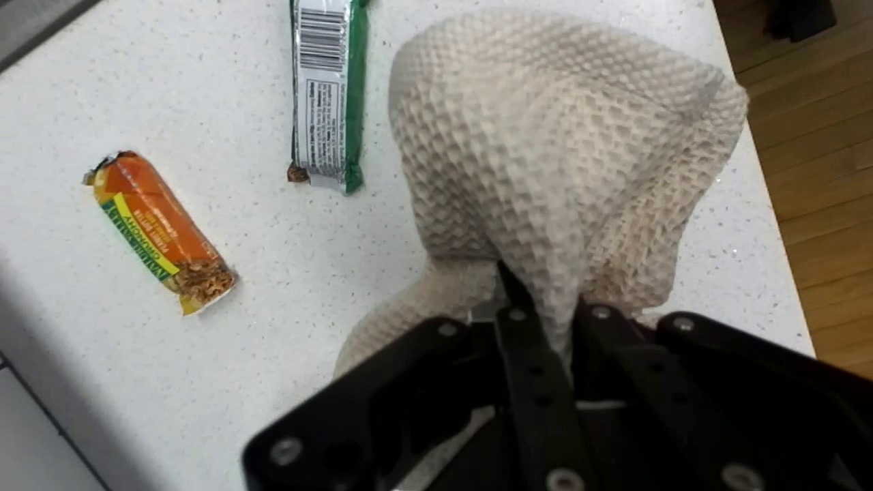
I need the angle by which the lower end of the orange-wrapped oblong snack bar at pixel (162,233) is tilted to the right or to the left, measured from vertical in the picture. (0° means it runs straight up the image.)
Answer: 36° right.
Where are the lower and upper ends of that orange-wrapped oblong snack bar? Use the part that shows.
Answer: (212,301) and (106,158)
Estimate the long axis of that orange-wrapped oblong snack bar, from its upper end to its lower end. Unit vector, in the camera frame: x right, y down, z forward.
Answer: (0.48, 0.84, 0.25)
